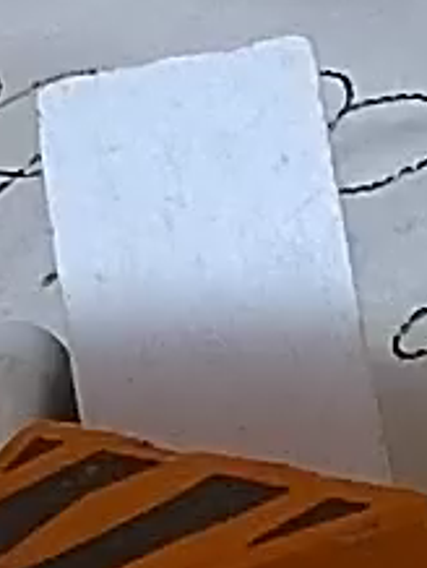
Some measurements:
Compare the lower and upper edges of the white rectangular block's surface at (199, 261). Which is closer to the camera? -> The lower edge
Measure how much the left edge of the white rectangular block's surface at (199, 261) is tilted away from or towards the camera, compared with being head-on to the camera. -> Away from the camera by 7 degrees
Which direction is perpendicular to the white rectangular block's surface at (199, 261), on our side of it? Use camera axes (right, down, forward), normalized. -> x=-0.11, y=-0.20, z=-0.97
